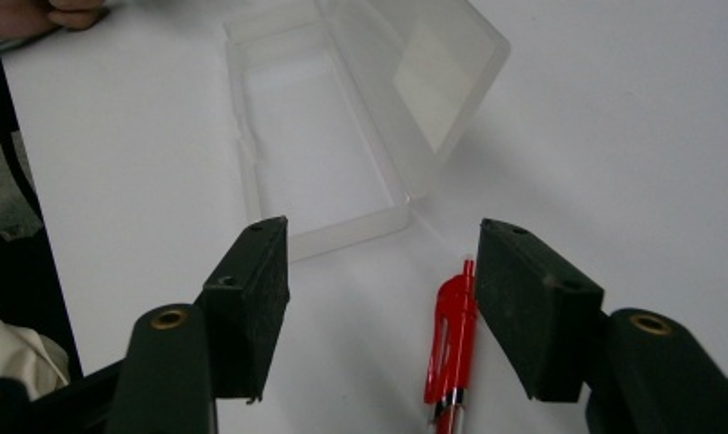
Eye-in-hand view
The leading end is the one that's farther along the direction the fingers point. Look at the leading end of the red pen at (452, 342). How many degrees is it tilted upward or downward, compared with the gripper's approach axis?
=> 41° upward
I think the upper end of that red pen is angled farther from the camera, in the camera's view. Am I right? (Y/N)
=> Y
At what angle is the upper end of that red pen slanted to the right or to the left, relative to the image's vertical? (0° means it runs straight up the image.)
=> 7° to the right
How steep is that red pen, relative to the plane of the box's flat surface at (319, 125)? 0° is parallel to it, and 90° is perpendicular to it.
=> 1°
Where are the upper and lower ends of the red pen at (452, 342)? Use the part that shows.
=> (463, 258) and (440, 433)
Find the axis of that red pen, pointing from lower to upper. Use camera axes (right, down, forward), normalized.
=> [0.24, -0.82, 0.52]
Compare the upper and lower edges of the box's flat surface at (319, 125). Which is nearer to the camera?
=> the lower edge
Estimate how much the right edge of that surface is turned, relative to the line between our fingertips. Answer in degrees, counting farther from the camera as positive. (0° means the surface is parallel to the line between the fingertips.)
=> -9
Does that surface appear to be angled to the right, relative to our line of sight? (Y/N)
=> N
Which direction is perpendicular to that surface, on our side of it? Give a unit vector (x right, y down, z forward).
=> [-0.10, -0.57, -0.81]
